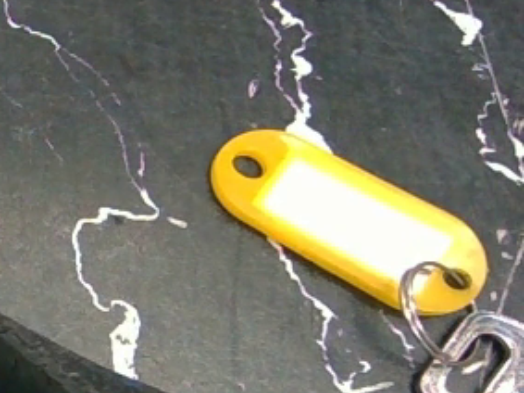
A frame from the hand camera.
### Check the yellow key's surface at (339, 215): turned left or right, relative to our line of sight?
Right

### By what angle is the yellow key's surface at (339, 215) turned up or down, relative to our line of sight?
Up by 22°

